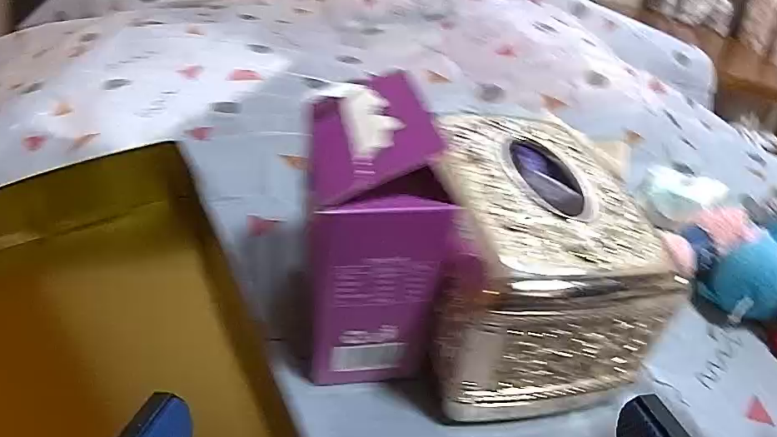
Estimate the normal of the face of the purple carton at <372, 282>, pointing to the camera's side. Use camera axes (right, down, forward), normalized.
[0.22, 0.58, -0.78]
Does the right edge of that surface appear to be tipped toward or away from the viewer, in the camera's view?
away
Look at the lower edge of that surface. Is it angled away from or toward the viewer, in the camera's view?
away
